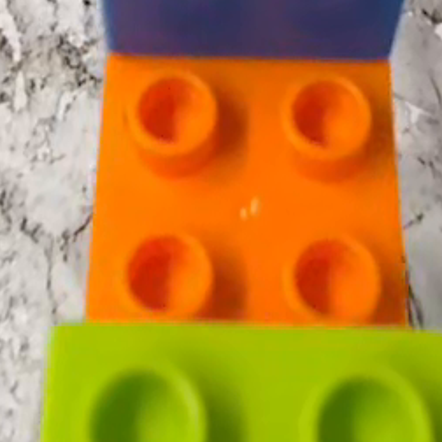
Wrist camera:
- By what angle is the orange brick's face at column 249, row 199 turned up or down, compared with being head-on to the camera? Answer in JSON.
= {"direction": "up", "degrees": 22}
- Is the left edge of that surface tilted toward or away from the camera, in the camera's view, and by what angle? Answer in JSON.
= {"direction": "away", "degrees": 3}
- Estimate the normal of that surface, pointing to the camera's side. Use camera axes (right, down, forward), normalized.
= [-0.06, -0.35, -0.93]
